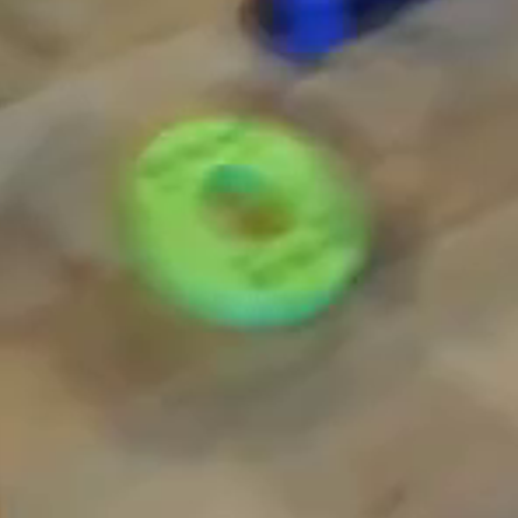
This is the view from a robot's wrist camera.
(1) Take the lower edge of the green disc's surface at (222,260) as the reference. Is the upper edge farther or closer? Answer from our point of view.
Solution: farther
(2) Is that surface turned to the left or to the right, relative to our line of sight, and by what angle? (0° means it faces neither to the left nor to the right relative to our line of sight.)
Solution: 20° to the right
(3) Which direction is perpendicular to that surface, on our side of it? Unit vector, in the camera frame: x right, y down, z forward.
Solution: (0.30, -0.58, -0.76)
